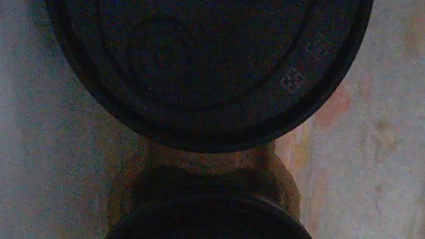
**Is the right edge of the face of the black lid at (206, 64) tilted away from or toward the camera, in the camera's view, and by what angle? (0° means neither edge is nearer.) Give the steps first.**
Normal (right, down, forward): x=0.04, y=0.19, z=-0.98
Result: 1° away

